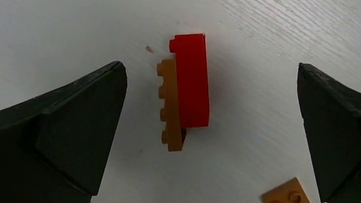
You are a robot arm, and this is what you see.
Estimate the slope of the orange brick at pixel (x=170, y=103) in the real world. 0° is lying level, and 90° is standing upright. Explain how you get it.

Ends: upper (x=166, y=57); lower (x=174, y=151)
Axis, lower to upper (right, down, forward): x=-0.10, y=-0.97, z=-0.23
Up: x=-0.12, y=0.24, z=-0.96
Result: 0 degrees

